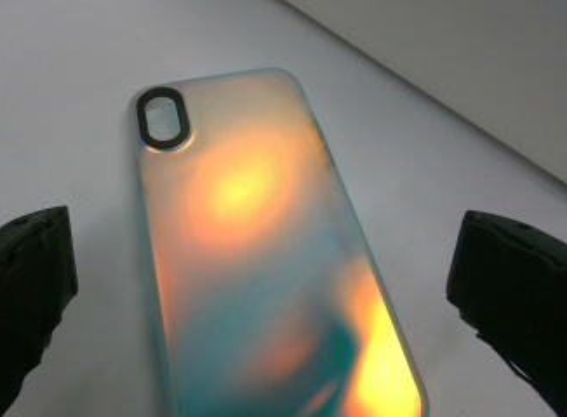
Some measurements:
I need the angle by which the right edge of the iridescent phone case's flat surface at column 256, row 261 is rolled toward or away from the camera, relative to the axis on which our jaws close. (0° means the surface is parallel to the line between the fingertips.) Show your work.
Normal (right, down, forward): (0.19, -0.43, -0.88)
Line between the fingertips: (0.99, 0.00, 0.15)
Result: 3 degrees away

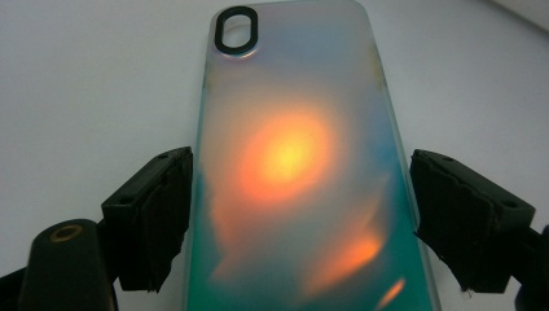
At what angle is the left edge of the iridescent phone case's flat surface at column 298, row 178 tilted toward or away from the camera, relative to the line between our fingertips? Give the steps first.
Normal (right, down, forward): (-0.06, -0.38, -0.92)
Line between the fingertips: (1.00, 0.00, 0.00)
Result: 4 degrees away

